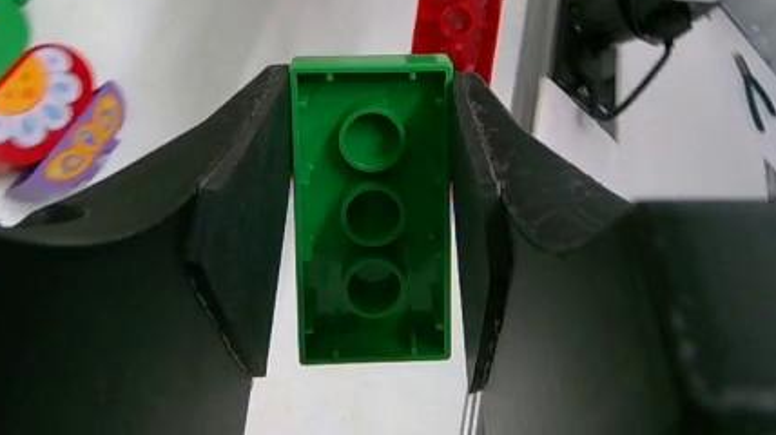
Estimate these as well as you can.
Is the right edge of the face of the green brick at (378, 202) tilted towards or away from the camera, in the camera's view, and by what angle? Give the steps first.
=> Normal (right, down, forward): [0.04, 0.34, -0.94]
Result: Away by 2 degrees.
